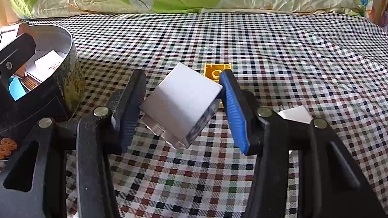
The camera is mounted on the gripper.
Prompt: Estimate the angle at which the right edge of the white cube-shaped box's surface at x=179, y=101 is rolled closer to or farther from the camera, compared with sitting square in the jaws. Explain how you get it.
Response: Normal (right, down, forward): (0.03, -0.35, -0.94)
Line between the fingertips: (1.00, -0.01, 0.07)
Result: 1° closer to the camera

